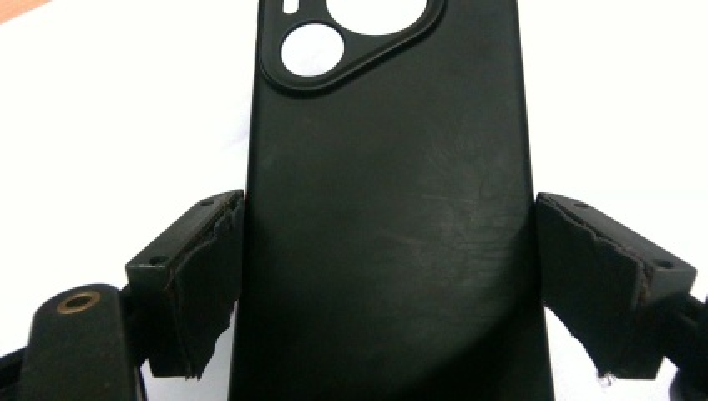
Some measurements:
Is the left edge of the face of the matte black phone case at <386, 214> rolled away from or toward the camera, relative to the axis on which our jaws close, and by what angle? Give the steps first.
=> Normal (right, down, forward): (0.01, -0.19, -0.98)
Line between the fingertips: (1.00, 0.00, 0.00)
Result: Toward by 1°.
